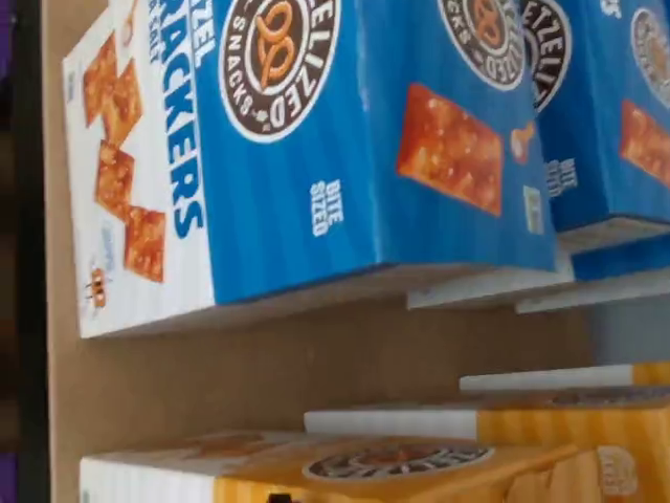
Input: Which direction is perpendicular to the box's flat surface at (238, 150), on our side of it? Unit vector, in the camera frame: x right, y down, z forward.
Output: [-0.76, -0.03, -0.65]
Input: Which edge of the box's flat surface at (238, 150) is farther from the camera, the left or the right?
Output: left
